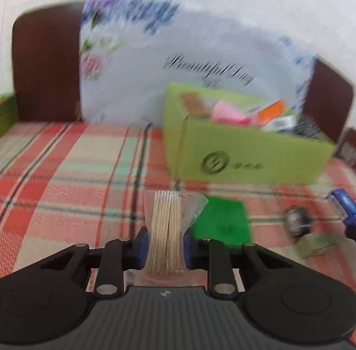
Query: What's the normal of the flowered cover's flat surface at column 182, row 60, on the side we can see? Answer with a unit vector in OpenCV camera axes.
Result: (0.12, 0.61, -0.79)
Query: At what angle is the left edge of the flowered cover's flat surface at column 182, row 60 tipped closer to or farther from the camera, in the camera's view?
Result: Closer by 8 degrees.
